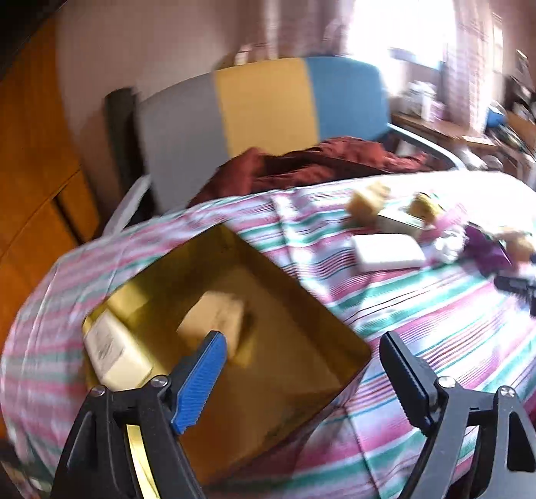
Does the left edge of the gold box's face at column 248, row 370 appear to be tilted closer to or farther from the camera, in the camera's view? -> Farther
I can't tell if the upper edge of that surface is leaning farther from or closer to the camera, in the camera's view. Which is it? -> Farther
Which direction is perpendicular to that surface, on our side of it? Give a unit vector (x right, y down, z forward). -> (-0.19, -0.73, -0.65)
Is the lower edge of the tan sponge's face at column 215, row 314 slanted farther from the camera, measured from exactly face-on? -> No
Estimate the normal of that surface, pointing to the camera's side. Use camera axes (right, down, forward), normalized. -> (-0.05, -0.84, -0.55)
